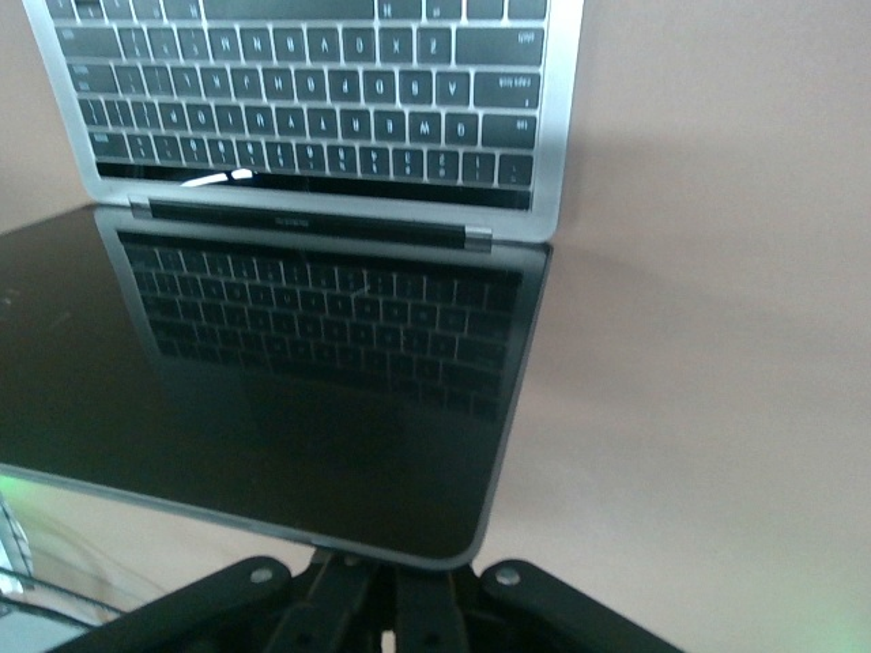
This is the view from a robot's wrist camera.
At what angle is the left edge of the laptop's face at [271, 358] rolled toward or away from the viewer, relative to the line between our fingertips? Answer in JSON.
{"direction": "toward", "degrees": 2}
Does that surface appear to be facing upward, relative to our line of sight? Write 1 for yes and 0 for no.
1
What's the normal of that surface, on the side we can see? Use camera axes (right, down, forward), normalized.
(0.02, -0.87, -0.50)
